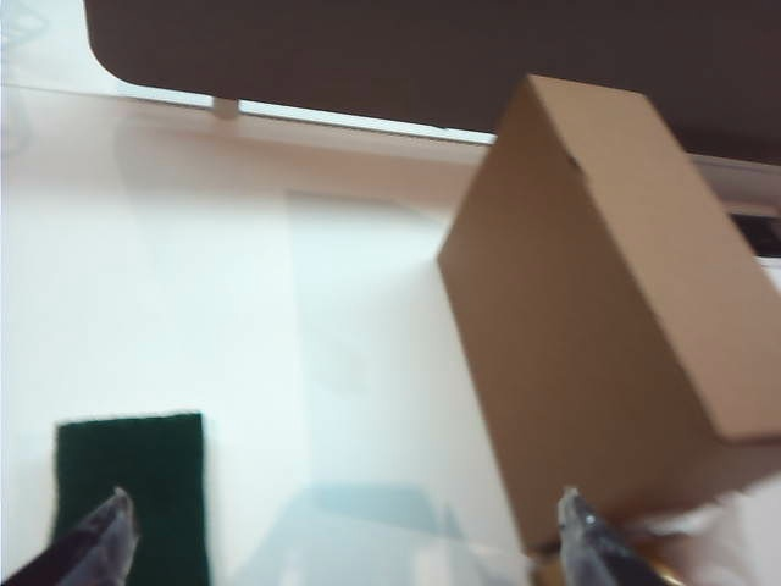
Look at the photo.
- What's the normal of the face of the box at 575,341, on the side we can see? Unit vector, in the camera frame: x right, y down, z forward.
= (-0.95, -0.02, -0.32)
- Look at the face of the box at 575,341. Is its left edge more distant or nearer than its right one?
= More distant.
